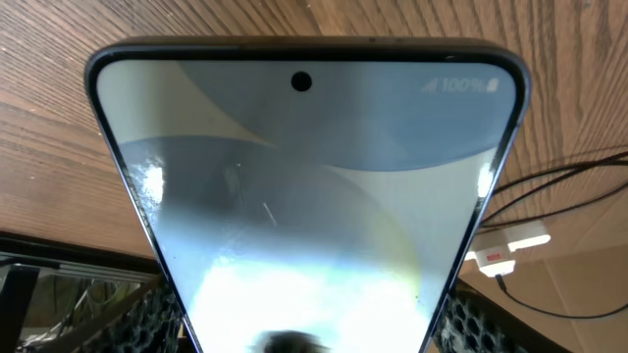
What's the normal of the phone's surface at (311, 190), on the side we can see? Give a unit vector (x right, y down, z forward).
x=-0.03, y=0.55, z=-0.84
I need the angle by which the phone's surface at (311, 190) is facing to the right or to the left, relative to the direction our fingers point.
1° left
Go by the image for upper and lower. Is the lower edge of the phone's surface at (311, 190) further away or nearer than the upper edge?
further away
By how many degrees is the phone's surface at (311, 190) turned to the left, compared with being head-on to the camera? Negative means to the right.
2
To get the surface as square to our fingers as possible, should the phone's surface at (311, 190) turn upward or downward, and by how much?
turn it 7° up
